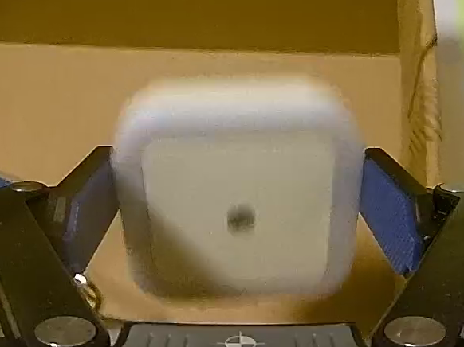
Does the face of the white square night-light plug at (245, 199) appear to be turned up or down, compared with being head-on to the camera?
Down.
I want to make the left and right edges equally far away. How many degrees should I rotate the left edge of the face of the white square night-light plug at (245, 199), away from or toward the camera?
Turn it 7° away from the camera.
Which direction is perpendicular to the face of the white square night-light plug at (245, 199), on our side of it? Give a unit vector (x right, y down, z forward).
[0.07, 0.54, -0.84]
